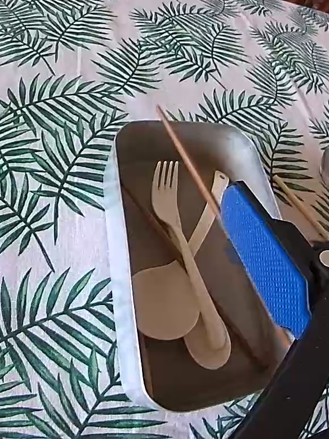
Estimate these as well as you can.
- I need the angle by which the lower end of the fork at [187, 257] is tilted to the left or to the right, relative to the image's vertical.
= to the right by 21°
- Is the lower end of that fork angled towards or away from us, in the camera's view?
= towards us
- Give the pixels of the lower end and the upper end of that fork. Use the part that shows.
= [221, 348] and [150, 165]
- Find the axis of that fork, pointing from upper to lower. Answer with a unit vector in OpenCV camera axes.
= (0.34, 0.86, -0.37)
